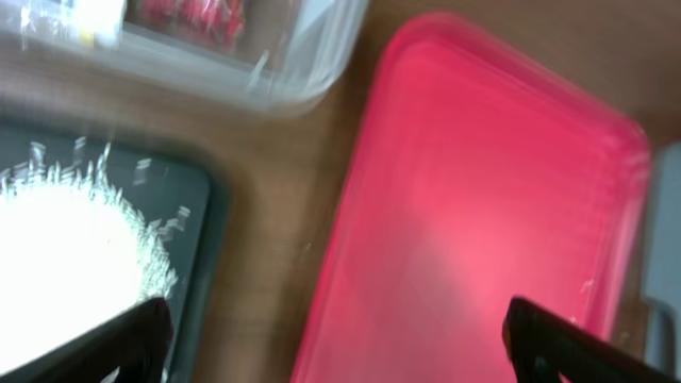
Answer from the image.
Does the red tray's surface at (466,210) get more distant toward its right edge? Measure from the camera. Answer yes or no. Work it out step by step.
Normal (right, down, forward): [0.35, 0.05, -0.94]
Result: yes
